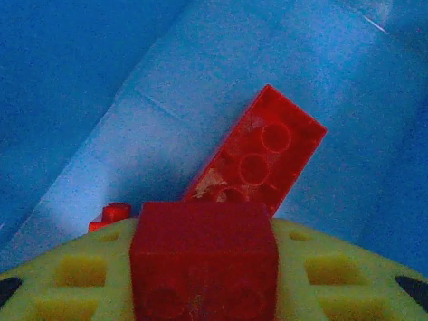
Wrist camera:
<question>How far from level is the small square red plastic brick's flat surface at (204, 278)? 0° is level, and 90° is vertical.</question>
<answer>20°</answer>
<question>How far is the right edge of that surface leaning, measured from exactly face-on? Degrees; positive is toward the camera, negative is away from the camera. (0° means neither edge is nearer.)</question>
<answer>-1</answer>
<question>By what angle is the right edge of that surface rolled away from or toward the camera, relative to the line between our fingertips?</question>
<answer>1° away</answer>
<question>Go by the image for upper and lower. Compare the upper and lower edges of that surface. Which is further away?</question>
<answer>Lower</answer>
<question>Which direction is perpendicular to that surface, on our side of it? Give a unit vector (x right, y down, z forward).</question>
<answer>x=0.04, y=0.27, z=-0.96</answer>
